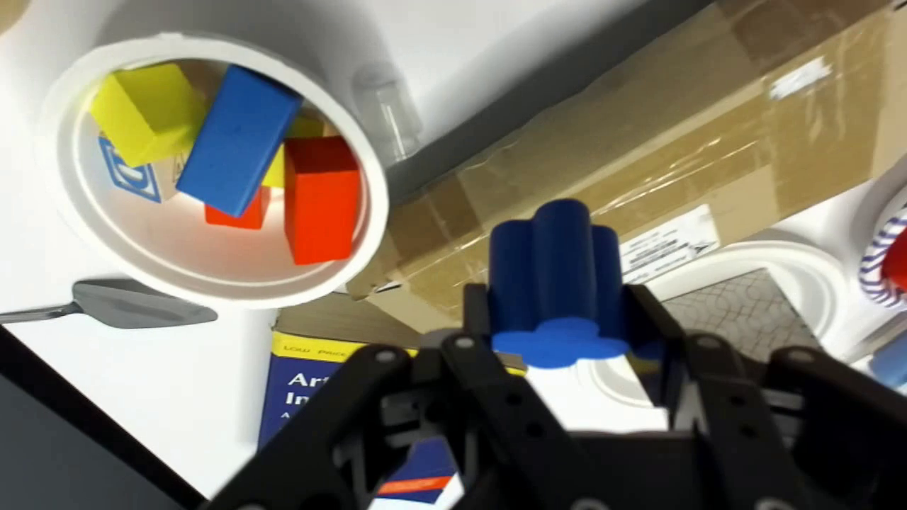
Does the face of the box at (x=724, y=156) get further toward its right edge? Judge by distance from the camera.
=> yes
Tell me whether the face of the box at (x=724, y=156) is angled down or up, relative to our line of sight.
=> down
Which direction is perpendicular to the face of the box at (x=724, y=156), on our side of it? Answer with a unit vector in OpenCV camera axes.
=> [0.16, 0.76, -0.63]
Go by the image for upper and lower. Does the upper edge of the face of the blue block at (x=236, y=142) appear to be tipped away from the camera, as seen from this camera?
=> no
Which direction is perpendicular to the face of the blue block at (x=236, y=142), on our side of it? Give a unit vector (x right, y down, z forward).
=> [0.04, 0.38, -0.92]
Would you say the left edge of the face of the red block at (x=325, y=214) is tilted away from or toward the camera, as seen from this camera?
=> toward
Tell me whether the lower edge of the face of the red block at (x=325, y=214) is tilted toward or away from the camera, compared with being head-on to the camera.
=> away
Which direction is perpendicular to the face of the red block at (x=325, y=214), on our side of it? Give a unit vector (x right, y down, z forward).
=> [0.32, 0.71, -0.63]
